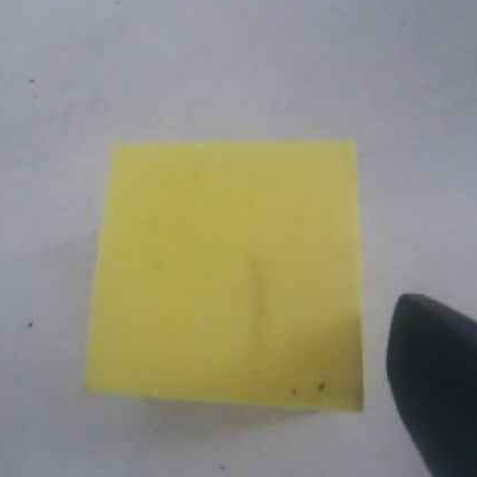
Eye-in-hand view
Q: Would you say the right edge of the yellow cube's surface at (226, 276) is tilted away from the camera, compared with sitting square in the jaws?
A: Nope.
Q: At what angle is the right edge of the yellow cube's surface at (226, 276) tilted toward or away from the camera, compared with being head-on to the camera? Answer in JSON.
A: {"direction": "toward", "degrees": 5}
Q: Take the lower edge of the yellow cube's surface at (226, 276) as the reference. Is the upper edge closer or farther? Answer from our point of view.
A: Farther.
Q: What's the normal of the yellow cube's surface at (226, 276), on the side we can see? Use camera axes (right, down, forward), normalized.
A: x=-0.06, y=-0.30, z=-0.95
